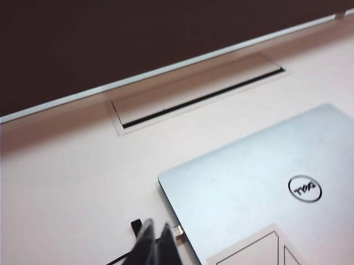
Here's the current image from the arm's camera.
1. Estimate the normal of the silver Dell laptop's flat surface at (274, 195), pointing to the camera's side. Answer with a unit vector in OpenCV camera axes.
[-0.10, -0.71, -0.69]
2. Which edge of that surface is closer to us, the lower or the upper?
lower
